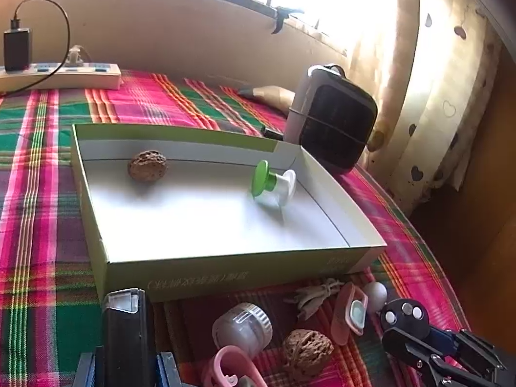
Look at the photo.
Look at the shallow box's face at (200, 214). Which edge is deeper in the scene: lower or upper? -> The upper edge.
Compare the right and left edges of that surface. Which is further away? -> The right edge.
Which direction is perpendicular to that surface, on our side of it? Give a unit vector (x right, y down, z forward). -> x=0.42, y=-0.77, z=-0.48
